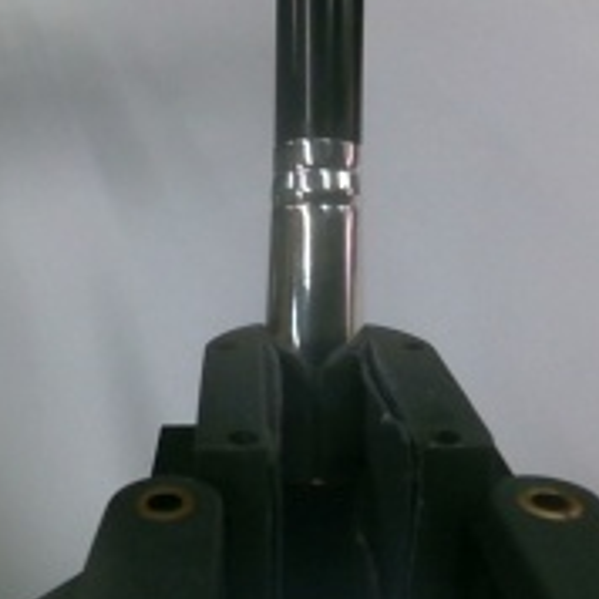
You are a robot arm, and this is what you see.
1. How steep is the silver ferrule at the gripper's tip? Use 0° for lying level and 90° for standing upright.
46°
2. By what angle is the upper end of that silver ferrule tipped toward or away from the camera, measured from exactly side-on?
0°
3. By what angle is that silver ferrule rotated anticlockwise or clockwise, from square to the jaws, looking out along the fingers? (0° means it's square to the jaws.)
0°
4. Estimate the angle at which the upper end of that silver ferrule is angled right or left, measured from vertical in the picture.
1° right
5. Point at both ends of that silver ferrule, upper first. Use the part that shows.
(318, 139) and (315, 361)
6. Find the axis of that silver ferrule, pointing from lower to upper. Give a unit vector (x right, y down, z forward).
x=0.01, y=-1.00, z=-0.06
